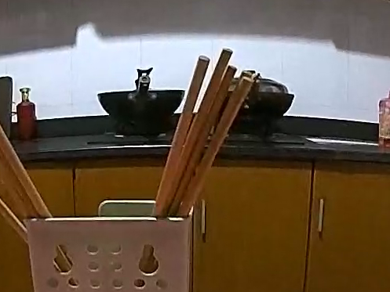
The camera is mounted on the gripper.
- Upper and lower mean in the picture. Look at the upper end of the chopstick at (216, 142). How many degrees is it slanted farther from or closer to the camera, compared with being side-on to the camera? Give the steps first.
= Ends: upper (251, 70); lower (181, 216)
Axis, lower to upper (right, down, forward): (0.37, -0.85, -0.38)
Result: 22 degrees closer to the camera
